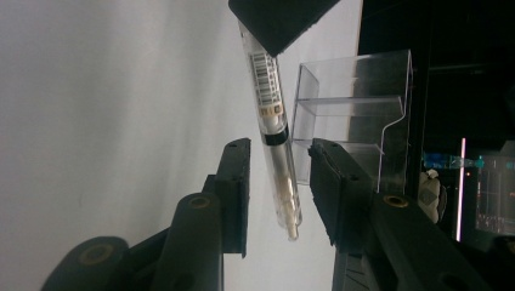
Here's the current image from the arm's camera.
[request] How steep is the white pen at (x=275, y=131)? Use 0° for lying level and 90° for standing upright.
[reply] 1 deg.
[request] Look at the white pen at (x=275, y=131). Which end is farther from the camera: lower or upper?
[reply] Lower.
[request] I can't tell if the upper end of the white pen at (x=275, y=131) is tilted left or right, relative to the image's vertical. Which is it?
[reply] Left.
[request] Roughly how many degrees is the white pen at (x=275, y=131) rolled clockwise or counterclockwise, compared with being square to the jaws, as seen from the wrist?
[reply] Counterclockwise by 12 deg.
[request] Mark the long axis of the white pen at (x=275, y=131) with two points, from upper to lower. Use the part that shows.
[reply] (x=255, y=20) and (x=295, y=240)
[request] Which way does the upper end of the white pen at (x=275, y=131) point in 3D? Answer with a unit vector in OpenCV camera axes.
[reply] x=-0.19, y=-0.90, z=-0.40
